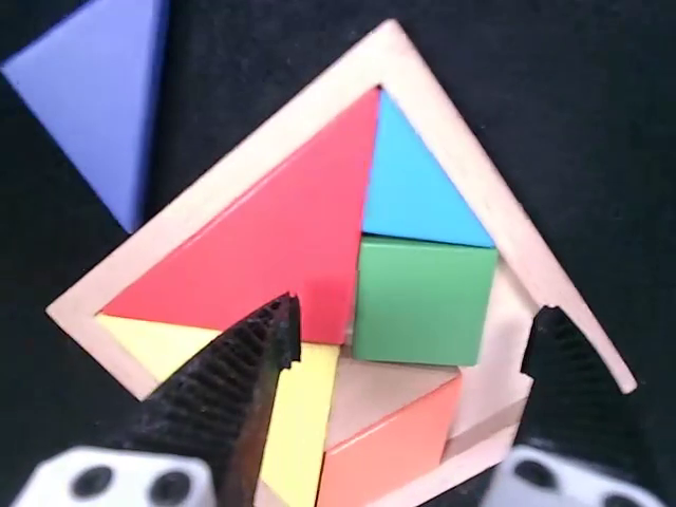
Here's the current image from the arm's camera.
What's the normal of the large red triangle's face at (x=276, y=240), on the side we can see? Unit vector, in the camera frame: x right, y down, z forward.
x=0.00, y=0.36, z=-0.93
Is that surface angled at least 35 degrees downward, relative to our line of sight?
no
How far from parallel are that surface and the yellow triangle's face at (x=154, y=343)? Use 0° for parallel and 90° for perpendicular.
1 degree
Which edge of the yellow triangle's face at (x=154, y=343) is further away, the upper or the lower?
the lower edge
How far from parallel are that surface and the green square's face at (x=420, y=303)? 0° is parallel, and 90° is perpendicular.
2 degrees
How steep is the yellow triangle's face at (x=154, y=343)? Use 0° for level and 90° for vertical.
1 degree
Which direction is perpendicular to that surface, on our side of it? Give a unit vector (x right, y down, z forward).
x=0.02, y=0.37, z=-0.93
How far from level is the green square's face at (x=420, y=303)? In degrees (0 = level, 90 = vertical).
1 degree
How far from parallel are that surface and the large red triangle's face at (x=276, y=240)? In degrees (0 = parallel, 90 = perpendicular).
1 degree
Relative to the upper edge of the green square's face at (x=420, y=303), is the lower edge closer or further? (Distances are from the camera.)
further
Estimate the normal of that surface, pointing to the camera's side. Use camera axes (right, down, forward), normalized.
x=-0.01, y=0.35, z=-0.94
